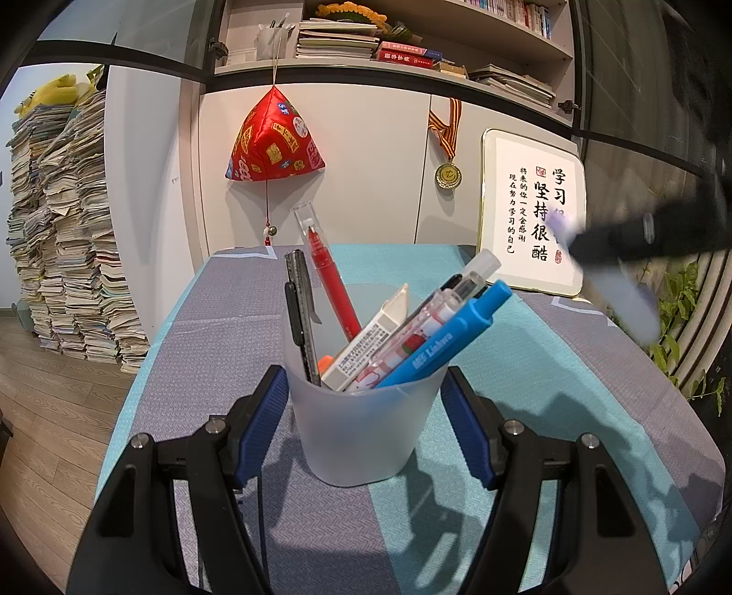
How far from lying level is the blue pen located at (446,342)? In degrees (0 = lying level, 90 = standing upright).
54 deg

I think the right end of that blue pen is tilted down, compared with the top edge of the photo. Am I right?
no

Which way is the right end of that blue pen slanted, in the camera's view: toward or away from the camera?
toward the camera

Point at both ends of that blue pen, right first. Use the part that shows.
(508,287) and (381,393)

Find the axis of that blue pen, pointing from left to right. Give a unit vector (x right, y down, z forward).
[0.64, -0.66, -0.40]

